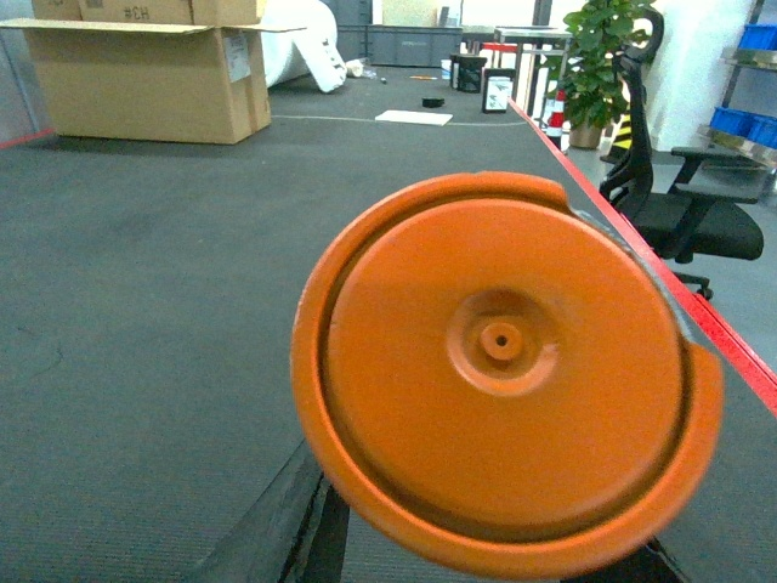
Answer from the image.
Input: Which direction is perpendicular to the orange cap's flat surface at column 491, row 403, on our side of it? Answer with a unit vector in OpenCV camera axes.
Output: [-0.06, 0.04, -1.00]
